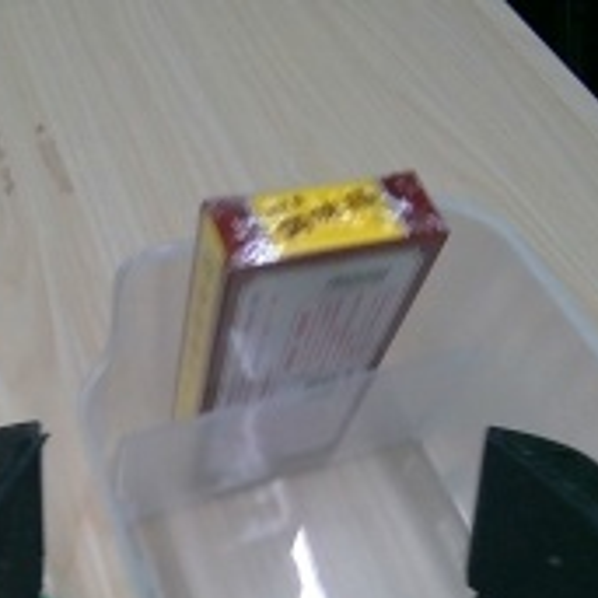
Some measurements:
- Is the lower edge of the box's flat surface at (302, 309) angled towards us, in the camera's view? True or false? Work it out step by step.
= Normal (right, down, forward): (0.34, 0.75, -0.57)
Result: false
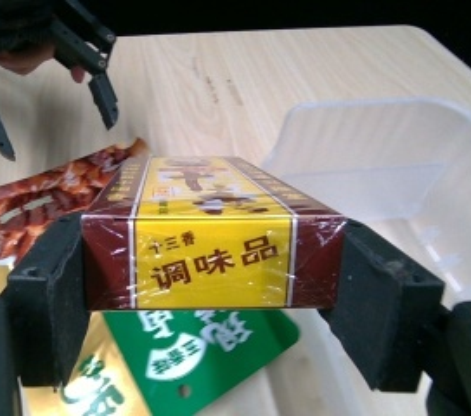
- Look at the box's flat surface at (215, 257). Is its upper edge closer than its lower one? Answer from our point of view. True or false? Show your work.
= Normal (right, down, forward): (0.20, 0.22, -0.95)
Result: true
